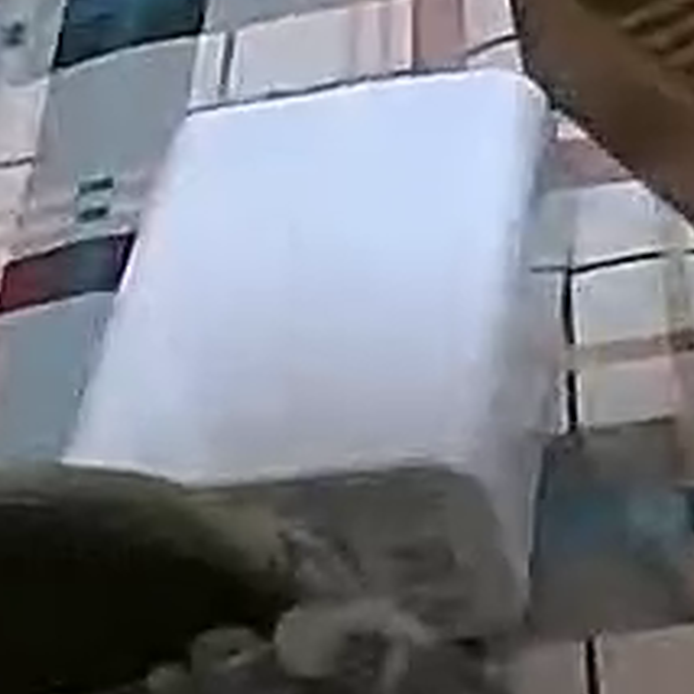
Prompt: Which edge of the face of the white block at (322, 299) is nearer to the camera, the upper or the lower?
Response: Lower.

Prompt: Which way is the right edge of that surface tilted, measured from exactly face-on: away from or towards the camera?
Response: Towards.

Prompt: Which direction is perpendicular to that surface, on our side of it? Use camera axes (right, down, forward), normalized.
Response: x=-0.26, y=-0.69, z=-0.68

